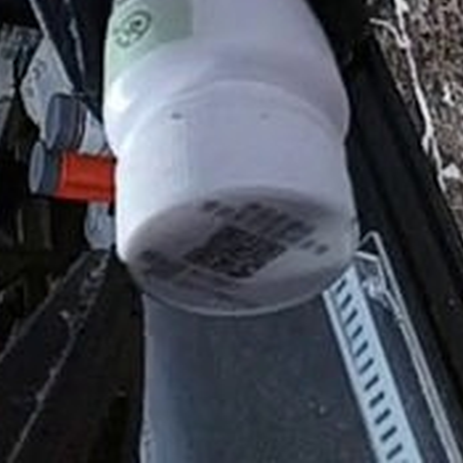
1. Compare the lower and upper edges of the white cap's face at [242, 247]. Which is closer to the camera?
the upper edge
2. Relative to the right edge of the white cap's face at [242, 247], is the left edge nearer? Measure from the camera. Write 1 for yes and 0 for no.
1
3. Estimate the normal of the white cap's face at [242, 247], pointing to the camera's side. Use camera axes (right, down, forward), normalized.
[0.10, 0.79, -0.60]
